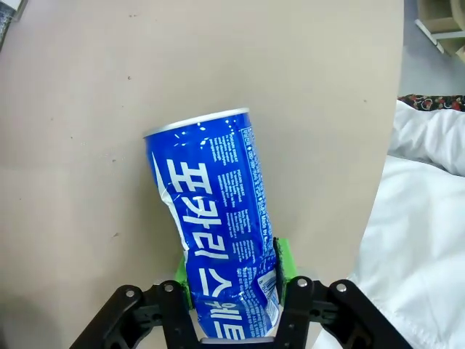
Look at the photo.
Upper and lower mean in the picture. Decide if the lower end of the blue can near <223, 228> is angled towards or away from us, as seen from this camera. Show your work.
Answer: Ends: lower <249, 339>; upper <199, 116>
Axis, upper to lower (right, down, forward): x=0.19, y=0.95, z=0.24
Result: away from us
